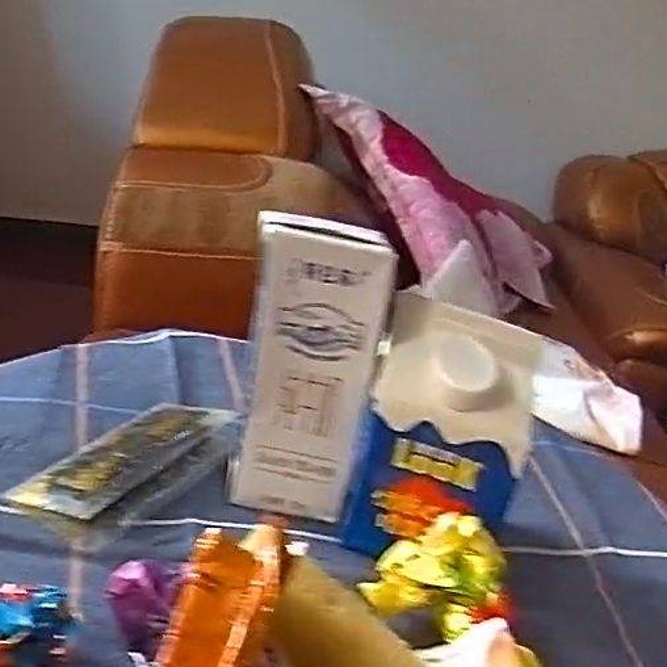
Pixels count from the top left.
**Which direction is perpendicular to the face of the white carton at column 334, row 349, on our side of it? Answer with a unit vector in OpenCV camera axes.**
x=0.08, y=0.33, z=-0.94

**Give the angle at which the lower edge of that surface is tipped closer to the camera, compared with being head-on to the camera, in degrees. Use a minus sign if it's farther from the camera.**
-21

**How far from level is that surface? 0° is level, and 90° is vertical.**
87 degrees

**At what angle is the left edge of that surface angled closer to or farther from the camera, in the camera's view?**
5 degrees closer to the camera

